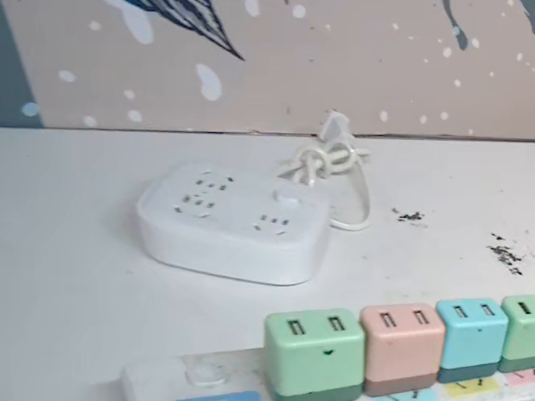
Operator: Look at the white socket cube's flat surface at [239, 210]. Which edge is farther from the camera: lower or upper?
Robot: upper
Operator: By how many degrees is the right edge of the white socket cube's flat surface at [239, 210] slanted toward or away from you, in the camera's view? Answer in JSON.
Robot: {"direction": "away", "degrees": 1}
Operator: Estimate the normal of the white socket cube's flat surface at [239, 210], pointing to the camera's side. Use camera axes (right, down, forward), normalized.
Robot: [0.04, -0.87, -0.49]
